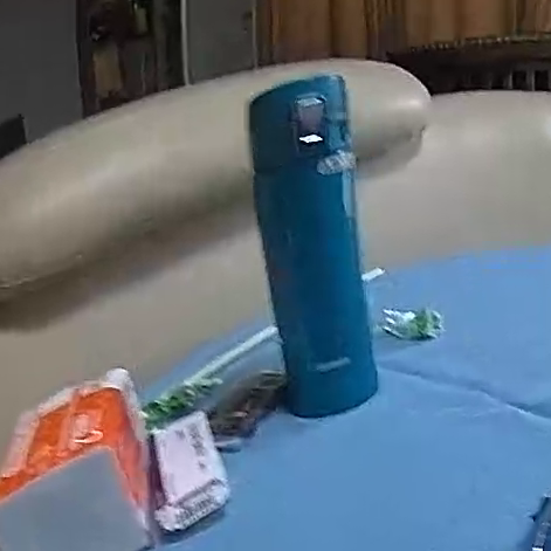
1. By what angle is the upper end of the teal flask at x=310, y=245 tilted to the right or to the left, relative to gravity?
right by 1 degree
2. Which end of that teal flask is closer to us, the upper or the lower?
upper
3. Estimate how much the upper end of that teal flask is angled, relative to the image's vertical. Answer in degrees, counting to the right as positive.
-6
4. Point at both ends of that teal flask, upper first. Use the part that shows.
x=299, y=77 and x=335, y=415
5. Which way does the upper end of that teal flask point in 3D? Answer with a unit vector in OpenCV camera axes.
(-0.20, -0.94, -0.27)
